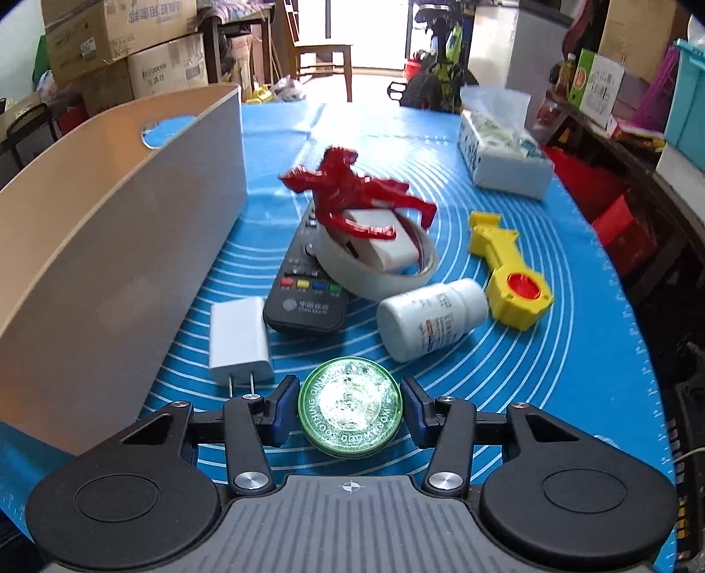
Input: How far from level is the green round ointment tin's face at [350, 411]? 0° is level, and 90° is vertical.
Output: 3 degrees
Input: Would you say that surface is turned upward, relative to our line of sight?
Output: yes
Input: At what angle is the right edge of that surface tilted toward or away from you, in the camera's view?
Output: toward me by 2 degrees
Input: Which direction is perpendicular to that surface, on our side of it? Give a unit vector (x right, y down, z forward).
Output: [-0.02, -0.64, -0.77]
